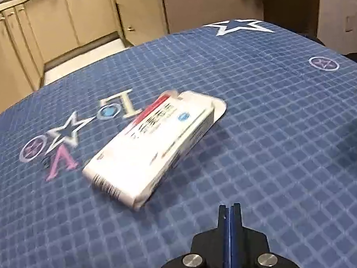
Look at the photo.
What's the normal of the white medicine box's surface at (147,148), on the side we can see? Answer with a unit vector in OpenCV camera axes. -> (-0.20, -0.67, -0.72)
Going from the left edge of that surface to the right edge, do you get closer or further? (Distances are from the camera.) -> closer
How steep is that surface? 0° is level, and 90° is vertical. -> 5°
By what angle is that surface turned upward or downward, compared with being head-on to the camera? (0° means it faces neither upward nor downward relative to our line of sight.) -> 41° upward
